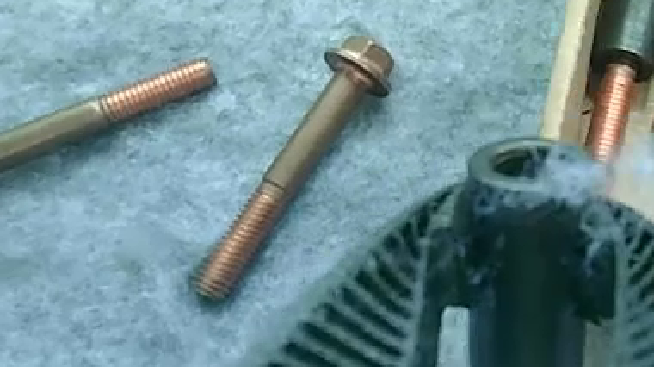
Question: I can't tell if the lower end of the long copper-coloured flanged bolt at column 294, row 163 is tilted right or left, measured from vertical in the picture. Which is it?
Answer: left

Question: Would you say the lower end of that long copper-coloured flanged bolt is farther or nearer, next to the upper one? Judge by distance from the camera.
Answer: nearer

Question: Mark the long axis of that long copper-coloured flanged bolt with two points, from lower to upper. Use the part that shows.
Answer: column 204, row 297 and column 375, row 42

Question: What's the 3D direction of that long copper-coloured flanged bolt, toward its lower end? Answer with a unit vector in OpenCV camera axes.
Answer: x=-0.51, y=0.85, z=-0.15

